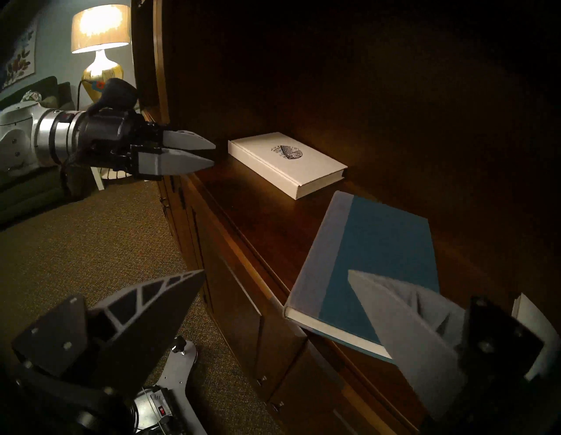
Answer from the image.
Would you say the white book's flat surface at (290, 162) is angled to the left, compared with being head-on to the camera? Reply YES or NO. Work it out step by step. Normal (right, down, forward): x=0.11, y=-0.76, z=-0.65
Result: NO
